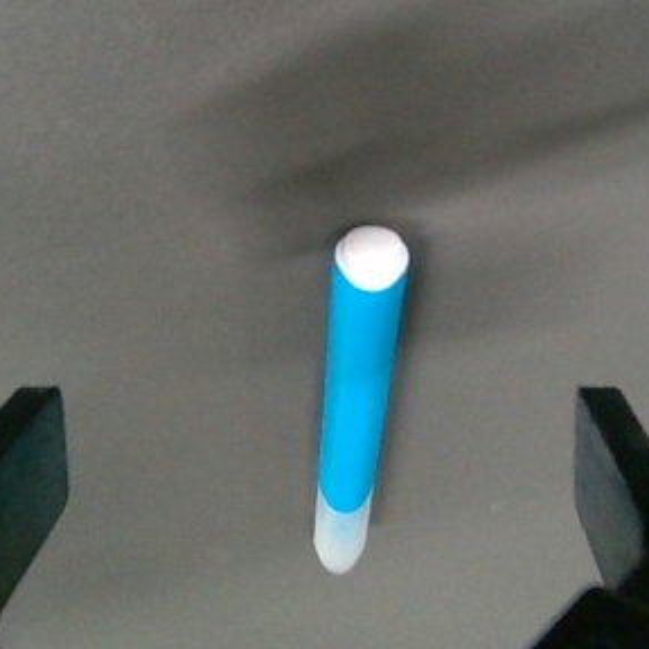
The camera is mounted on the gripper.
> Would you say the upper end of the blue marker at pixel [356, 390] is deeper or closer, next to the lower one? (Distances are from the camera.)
Closer.
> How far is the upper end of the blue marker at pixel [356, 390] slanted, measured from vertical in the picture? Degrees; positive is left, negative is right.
-6
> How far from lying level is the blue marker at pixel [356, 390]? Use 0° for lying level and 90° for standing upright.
0 degrees.
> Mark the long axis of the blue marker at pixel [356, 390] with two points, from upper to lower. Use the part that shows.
[373, 226] and [336, 573]
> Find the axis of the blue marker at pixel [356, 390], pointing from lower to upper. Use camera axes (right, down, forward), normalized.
(0.04, -0.61, -0.79)
